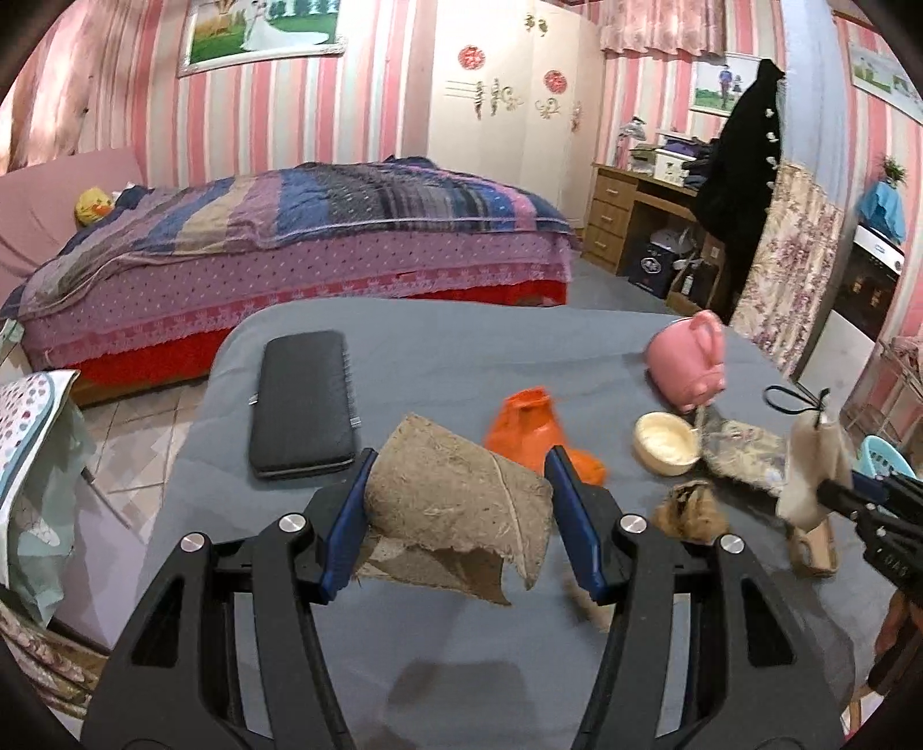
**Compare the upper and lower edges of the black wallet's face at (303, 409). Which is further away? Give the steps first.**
Normal (right, down, forward): x=0.10, y=-0.76, z=-0.64
Result: Upper.

